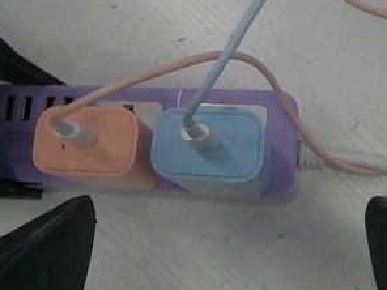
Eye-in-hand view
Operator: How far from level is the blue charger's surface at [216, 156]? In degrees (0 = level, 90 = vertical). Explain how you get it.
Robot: Normal (right, down, forward): x=-0.31, y=-0.13, z=-0.94
Up: x=-0.25, y=-0.11, z=-0.96
Result: 4°
